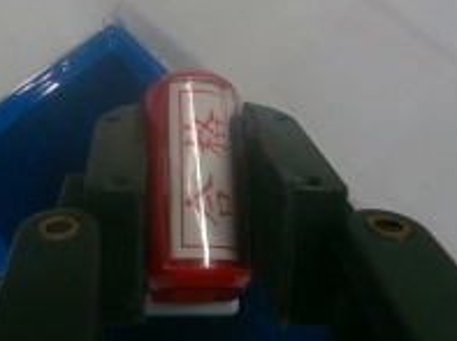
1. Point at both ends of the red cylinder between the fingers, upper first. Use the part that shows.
(192,72) and (193,303)
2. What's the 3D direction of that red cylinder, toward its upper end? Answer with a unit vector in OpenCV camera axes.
[-0.03, -0.93, 0.37]
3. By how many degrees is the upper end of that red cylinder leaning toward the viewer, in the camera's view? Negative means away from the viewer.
-21
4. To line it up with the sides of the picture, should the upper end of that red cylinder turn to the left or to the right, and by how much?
0 deg.
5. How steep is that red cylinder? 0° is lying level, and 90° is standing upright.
1 deg.
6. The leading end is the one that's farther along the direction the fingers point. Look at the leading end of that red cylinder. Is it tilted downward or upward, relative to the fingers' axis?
Up.
